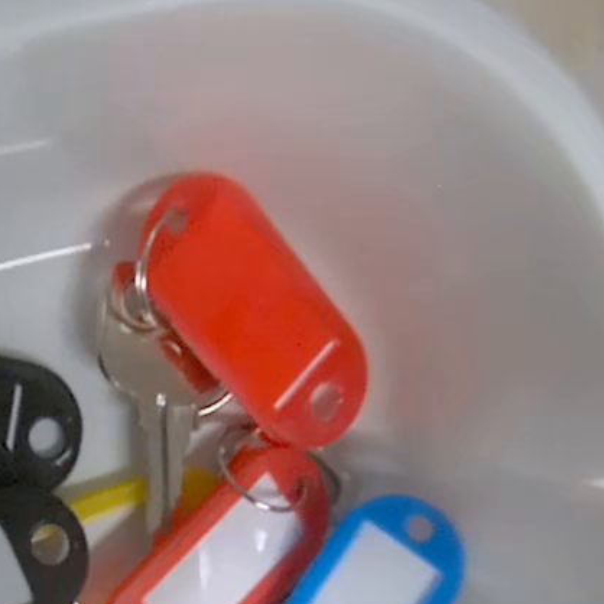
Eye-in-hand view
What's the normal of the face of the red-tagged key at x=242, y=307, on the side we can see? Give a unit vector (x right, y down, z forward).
(0.23, 0.01, -0.97)
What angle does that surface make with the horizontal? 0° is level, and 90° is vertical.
8 degrees
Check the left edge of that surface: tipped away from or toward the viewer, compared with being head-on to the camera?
toward
